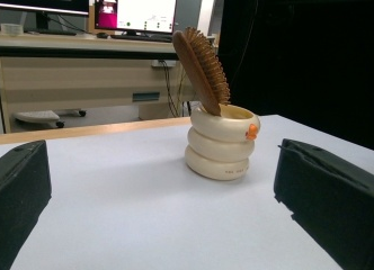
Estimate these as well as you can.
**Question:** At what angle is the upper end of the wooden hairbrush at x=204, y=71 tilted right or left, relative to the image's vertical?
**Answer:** left by 24 deg

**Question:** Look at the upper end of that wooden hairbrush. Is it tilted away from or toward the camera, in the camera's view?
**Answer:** toward

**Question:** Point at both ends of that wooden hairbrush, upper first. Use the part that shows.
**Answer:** x=184, y=27 and x=223, y=114

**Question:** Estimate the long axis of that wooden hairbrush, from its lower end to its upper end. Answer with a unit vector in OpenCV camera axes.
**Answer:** (-0.41, -0.84, -0.36)

